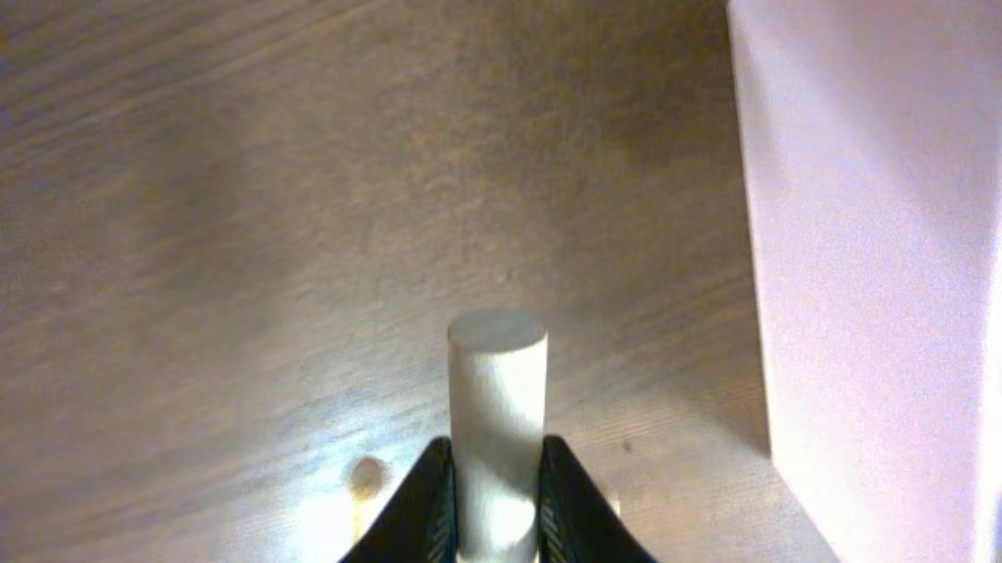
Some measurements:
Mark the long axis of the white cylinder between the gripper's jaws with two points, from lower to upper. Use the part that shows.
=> (497,562) and (496,310)
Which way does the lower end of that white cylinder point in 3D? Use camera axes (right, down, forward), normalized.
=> x=0.00, y=0.94, z=0.34
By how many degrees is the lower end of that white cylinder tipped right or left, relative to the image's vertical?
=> 0 deg
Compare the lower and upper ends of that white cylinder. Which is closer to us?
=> The upper end
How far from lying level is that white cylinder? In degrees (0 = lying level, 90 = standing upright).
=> 1 deg
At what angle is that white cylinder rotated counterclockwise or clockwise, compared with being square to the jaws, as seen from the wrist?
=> Counterclockwise by 1 deg
